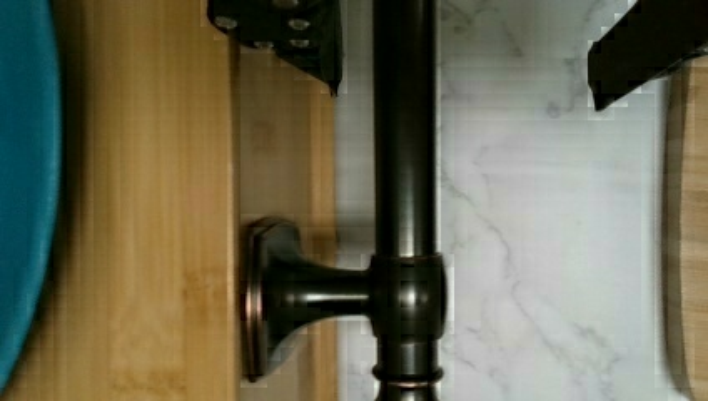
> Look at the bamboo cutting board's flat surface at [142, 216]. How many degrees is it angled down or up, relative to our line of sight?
down by 5°
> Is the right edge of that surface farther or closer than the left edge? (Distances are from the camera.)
closer
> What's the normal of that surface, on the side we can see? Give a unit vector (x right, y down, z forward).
(-0.18, 0.05, -0.98)
